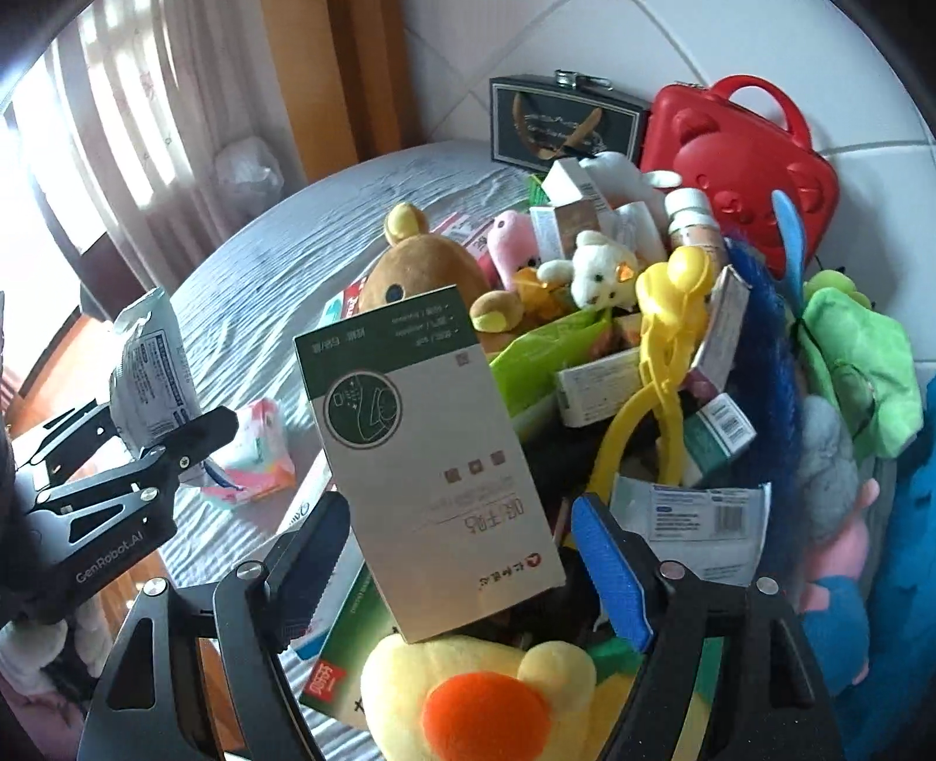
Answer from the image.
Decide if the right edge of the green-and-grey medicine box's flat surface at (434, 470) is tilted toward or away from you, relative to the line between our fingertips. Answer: Away from me.
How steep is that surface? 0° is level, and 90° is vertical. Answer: 27°.
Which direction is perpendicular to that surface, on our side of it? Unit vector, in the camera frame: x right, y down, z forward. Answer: [0.18, -0.18, -0.97]
